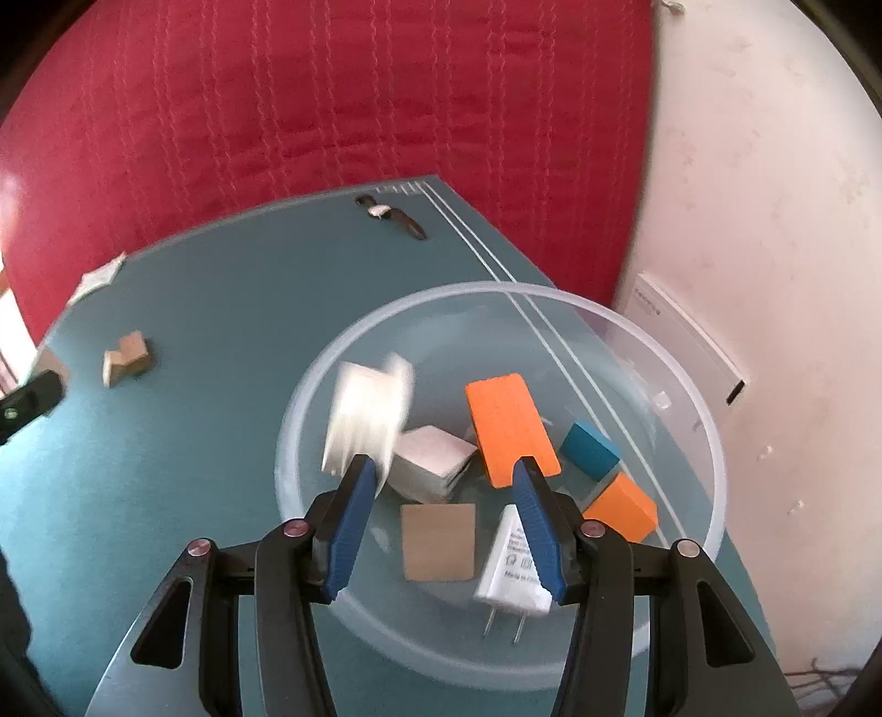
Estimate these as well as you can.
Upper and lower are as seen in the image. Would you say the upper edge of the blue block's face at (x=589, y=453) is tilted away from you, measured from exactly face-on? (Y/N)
N
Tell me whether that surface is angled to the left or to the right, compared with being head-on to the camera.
To the left.
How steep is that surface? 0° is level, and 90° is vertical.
87°.
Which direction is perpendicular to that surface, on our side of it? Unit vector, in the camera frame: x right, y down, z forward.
(-0.70, 0.47, -0.54)
